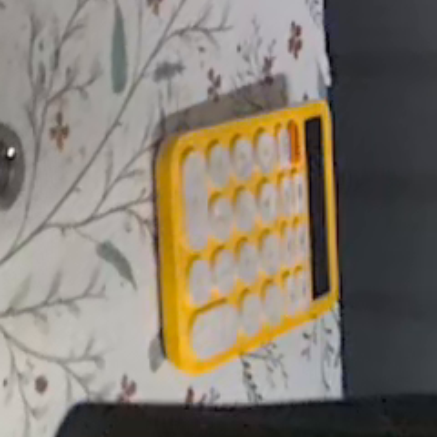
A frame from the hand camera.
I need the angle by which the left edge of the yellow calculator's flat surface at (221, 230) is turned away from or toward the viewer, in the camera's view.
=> toward by 64 degrees
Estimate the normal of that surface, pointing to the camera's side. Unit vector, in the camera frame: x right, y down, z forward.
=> x=0.90, y=0.06, z=-0.43
